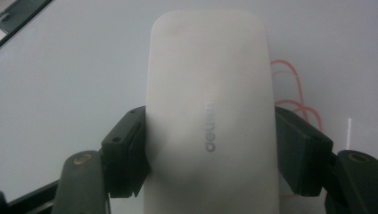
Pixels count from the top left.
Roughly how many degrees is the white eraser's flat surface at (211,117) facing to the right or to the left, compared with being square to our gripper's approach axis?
To the left by 2 degrees.
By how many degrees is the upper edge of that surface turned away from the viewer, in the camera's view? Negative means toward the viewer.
6
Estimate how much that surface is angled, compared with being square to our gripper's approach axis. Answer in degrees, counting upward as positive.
26
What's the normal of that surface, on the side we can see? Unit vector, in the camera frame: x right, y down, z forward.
x=-0.04, y=-0.15, z=-0.99
